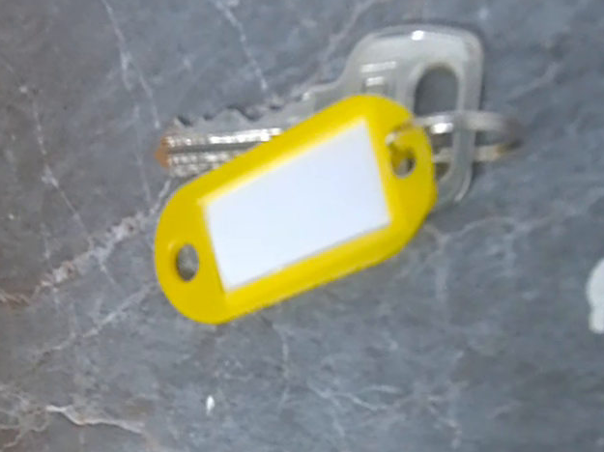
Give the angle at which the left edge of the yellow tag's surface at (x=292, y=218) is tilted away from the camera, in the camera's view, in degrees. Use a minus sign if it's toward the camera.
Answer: 25
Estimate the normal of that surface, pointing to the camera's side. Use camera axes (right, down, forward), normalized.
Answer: (-0.40, -0.07, -0.91)
